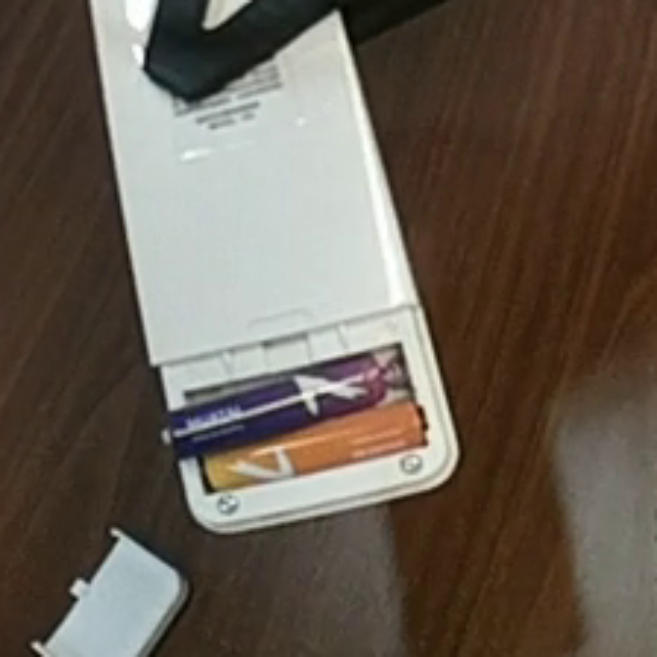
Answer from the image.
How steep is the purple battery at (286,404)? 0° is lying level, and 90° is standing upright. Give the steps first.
Ends: right (404,367); left (168,438)
Axis, left to right (right, down, forward): (0.94, -0.31, -0.10)
Up: (-0.29, -0.38, -0.88)
Result: 4 degrees
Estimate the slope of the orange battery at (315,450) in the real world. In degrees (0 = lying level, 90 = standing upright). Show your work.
Ends: right (422,418); left (206,478)
Axis, left to right (right, down, forward): (0.95, -0.29, -0.11)
Up: (-0.29, -0.38, -0.88)
Result: 4 degrees
